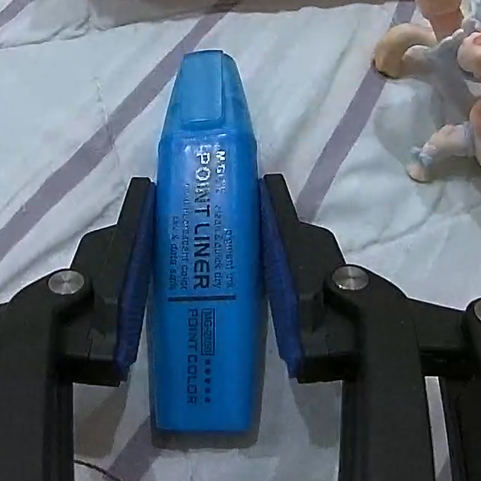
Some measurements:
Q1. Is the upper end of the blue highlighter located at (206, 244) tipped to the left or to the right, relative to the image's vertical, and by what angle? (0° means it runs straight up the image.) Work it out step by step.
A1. Ends: upper (203, 50); lower (208, 433)
Result: 1 degree left.

